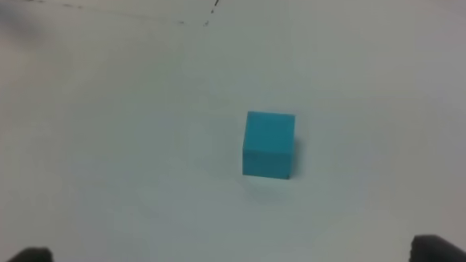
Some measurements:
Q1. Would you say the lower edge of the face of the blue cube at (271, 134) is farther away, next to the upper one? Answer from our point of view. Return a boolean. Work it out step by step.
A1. Normal (right, down, forward): x=0.00, y=-0.62, z=-0.78
Result: False

